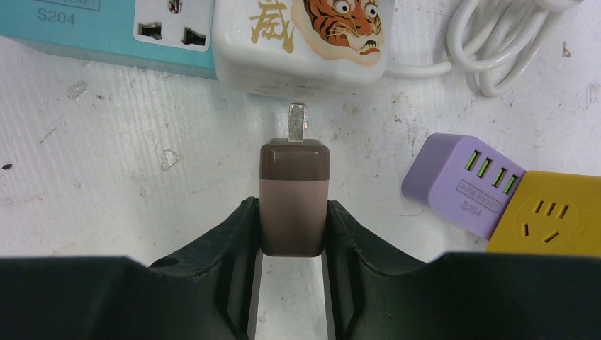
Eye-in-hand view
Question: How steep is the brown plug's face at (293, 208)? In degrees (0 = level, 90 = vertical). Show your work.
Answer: Normal (right, down, forward): [0.05, 0.23, -0.97]
Up: [0.17, 0.14, -0.97]
Result: 9°

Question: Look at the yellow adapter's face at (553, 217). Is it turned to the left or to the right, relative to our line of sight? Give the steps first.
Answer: Normal (right, down, forward): [-0.85, -0.46, -0.25]
Result: left

